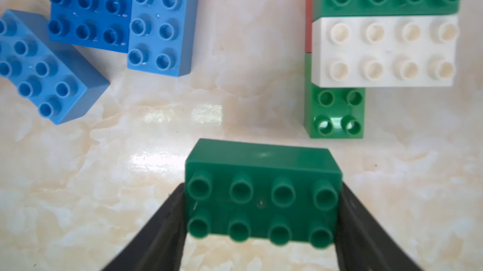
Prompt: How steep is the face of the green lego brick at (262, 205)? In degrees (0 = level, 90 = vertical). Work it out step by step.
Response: Normal (right, down, forward): (-0.07, 0.31, -0.95)
Up: (-0.11, 0.34, -0.93)
Result: 3 deg

